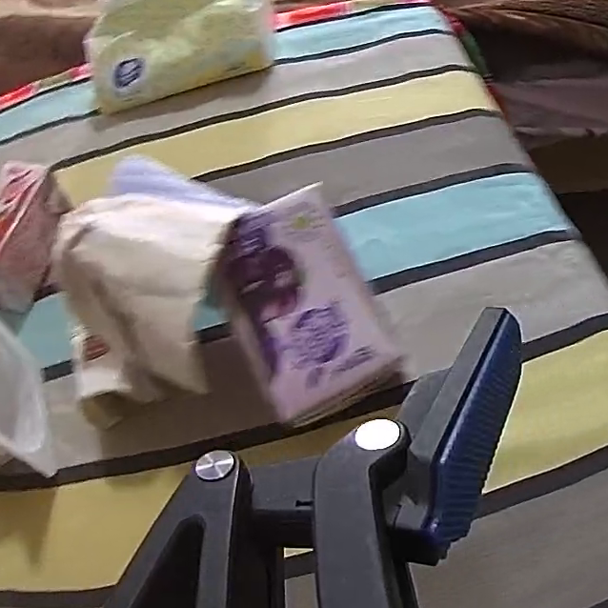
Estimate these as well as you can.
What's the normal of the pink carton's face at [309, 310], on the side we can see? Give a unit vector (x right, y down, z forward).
[-0.11, -0.25, -0.96]
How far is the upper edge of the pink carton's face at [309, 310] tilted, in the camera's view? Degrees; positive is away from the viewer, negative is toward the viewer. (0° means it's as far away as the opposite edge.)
14
